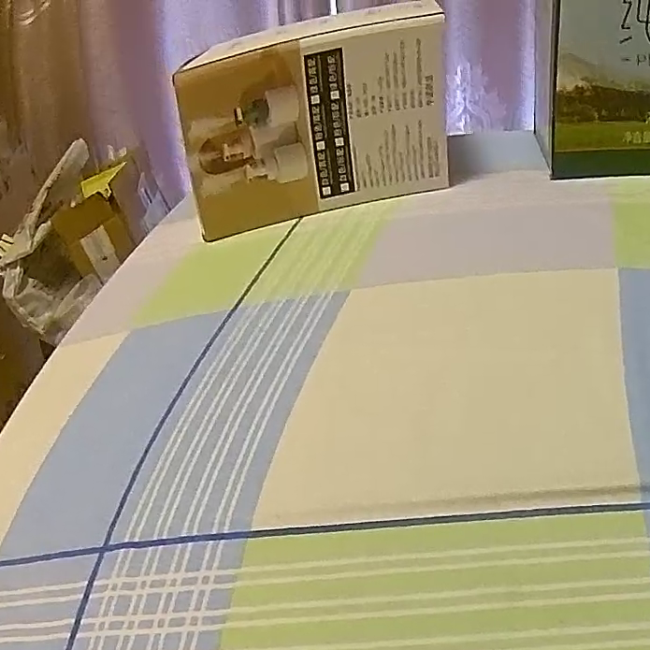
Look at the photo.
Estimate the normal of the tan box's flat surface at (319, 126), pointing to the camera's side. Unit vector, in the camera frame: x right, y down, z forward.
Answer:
[0.00, 0.50, -0.87]
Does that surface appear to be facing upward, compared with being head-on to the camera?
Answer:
No
